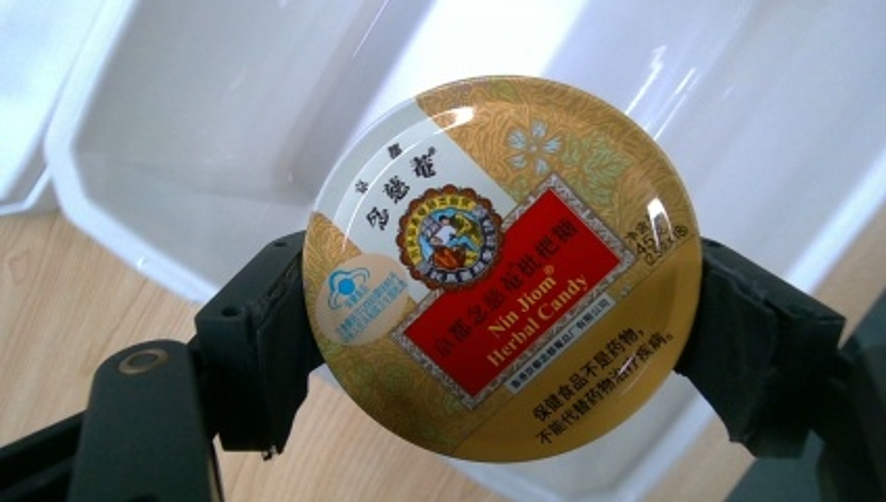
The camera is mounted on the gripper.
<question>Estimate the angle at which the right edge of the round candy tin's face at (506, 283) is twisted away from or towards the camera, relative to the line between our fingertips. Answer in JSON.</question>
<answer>{"direction": "towards", "degrees": 2}</answer>
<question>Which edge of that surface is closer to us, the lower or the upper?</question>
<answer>the upper edge</answer>
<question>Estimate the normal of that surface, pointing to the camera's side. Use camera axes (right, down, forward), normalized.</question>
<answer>[-0.04, 0.16, -0.99]</answer>
